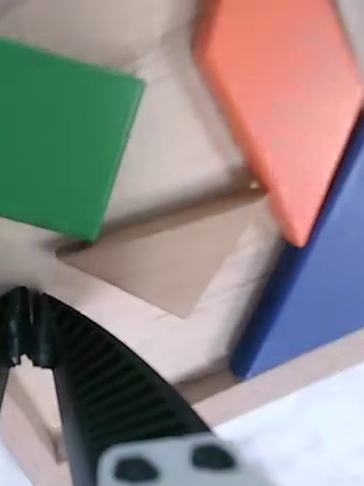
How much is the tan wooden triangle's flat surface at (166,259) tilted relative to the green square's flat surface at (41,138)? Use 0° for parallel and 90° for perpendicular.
5°

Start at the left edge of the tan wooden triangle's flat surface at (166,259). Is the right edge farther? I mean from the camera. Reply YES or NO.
YES

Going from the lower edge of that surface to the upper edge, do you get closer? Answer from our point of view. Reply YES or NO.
YES

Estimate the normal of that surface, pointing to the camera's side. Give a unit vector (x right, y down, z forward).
x=0.26, y=0.39, z=-0.88

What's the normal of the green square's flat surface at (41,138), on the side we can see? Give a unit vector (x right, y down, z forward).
x=0.24, y=0.32, z=-0.92

